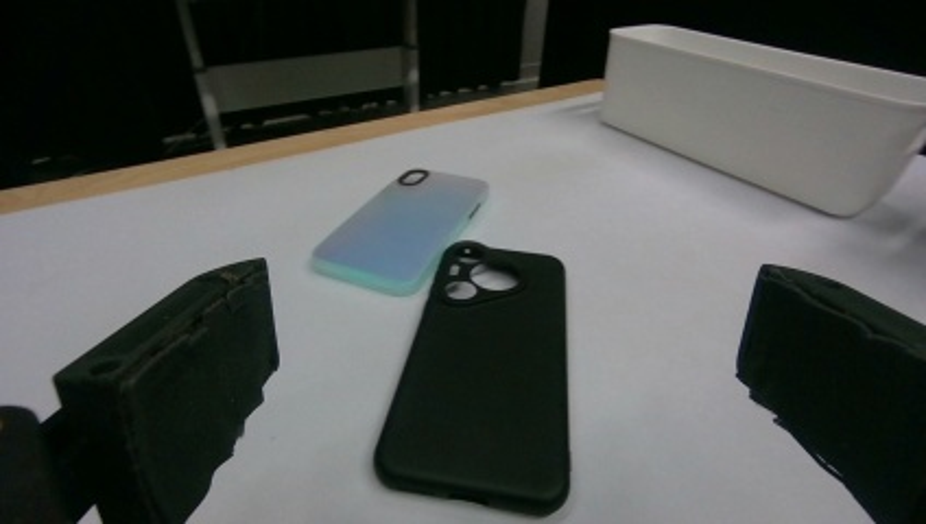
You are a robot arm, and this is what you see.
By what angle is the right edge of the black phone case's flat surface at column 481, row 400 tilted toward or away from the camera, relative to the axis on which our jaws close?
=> 2° away
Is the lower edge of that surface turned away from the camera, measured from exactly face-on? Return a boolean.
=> false
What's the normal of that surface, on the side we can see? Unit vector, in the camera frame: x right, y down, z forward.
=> x=0.04, y=-0.81, z=-0.58
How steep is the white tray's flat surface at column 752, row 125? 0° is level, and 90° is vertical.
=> 87°
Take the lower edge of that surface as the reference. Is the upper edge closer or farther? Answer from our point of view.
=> closer
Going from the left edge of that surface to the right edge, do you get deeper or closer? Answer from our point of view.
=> closer
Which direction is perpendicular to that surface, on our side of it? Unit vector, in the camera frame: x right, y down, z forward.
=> x=-0.81, y=0.36, z=-0.47
